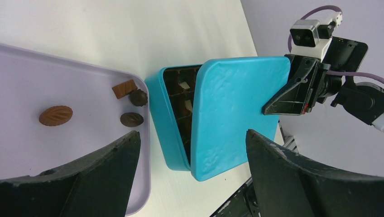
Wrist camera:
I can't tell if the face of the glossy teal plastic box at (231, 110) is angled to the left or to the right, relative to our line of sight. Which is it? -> Right.
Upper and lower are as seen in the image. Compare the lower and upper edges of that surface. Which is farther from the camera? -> Lower.
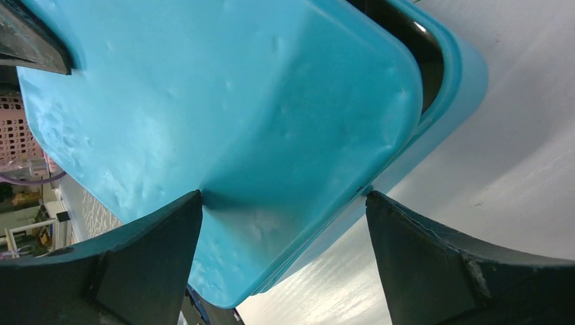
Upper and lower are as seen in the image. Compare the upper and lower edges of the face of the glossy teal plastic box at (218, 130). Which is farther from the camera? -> Lower.
